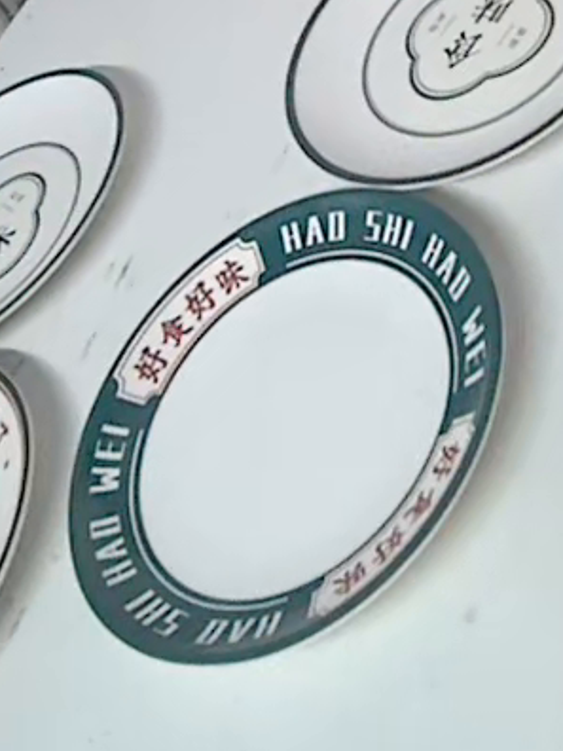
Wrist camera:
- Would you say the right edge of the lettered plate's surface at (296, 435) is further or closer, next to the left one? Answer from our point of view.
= Closer.
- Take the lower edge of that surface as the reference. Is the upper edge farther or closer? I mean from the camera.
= Farther.
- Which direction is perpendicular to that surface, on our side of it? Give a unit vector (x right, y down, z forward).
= [-0.51, -0.53, -0.68]
